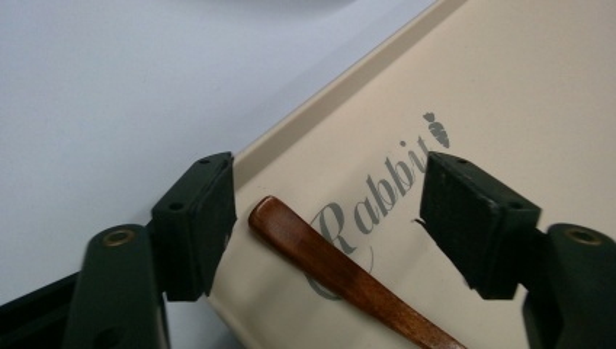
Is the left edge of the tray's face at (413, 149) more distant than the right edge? No
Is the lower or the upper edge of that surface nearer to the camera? The lower edge
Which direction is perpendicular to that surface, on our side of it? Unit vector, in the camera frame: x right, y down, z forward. [0.17, -0.37, -0.91]
